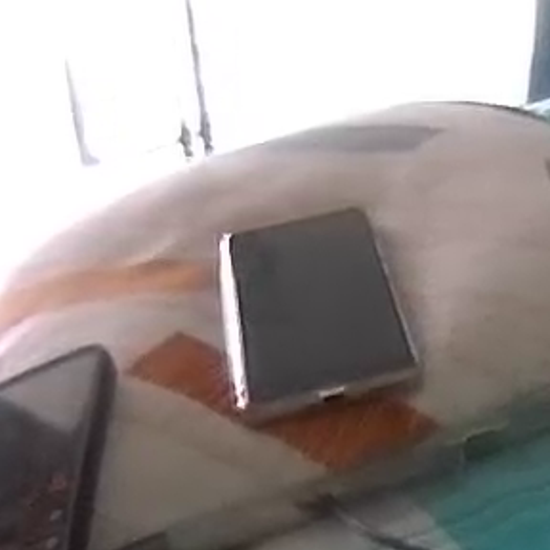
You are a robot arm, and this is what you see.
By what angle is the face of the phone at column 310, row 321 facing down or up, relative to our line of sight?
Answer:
58 deg up
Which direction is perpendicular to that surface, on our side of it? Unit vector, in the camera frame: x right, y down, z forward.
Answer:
x=-0.15, y=-0.86, z=-0.48
